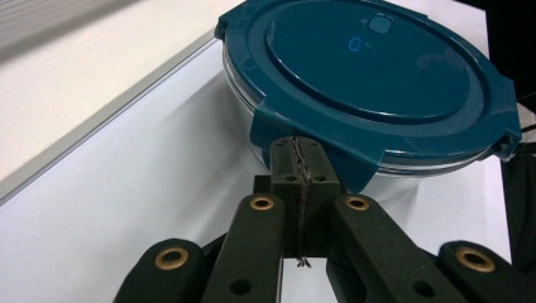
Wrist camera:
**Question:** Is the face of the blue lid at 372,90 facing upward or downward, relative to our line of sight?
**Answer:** Up.

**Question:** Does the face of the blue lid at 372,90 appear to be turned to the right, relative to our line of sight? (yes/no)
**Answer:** Yes.

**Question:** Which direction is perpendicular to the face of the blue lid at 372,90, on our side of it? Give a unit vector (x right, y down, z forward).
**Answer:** (0.11, -0.57, -0.81)

